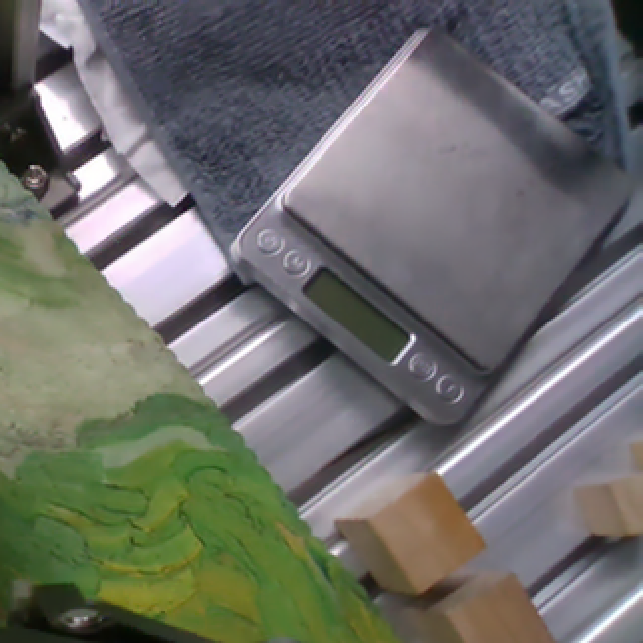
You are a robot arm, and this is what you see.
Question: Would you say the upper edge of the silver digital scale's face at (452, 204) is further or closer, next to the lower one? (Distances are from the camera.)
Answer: further

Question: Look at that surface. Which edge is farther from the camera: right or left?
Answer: the right edge

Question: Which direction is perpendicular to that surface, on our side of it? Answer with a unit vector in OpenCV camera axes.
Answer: [0.34, -0.21, -0.92]

